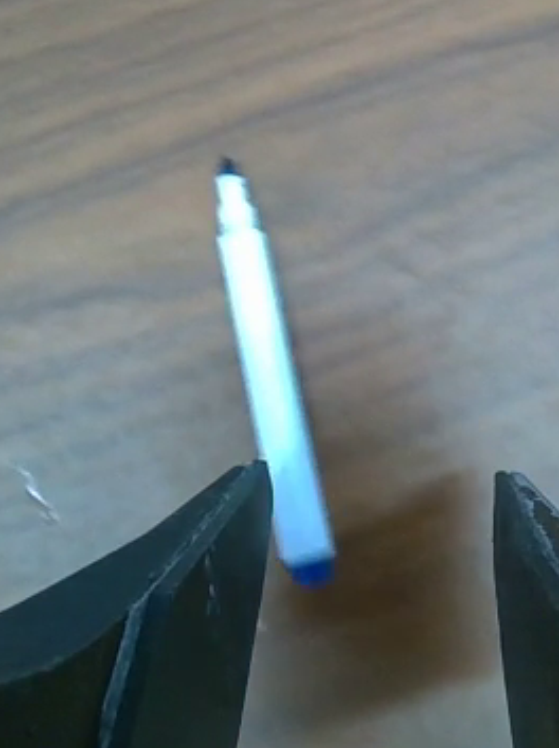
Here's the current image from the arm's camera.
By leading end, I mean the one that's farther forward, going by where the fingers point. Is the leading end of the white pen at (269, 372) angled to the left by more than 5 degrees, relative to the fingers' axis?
Yes.

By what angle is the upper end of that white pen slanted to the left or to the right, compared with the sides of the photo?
12 degrees to the left.

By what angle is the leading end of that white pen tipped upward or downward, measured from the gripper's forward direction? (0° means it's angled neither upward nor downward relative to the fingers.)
35 degrees upward.

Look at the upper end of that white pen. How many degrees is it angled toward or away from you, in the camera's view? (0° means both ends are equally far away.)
8 degrees away from me.

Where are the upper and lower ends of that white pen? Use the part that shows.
(224, 157) and (315, 585)

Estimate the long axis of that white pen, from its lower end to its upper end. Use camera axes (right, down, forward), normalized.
[-0.21, -0.97, 0.12]

